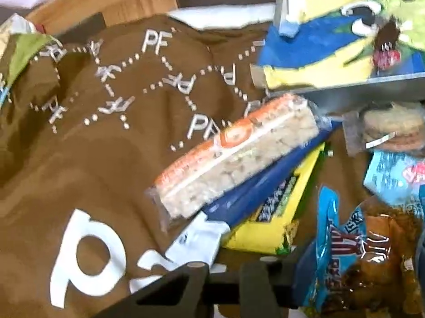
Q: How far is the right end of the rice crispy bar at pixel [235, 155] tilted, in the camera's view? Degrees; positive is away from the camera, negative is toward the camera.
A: 4
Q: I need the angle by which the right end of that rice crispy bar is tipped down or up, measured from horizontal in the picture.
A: 34 degrees up
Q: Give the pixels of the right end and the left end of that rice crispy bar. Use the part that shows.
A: [311, 107] and [162, 206]
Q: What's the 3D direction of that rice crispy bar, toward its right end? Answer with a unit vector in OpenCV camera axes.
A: x=0.84, y=-0.54, z=0.01
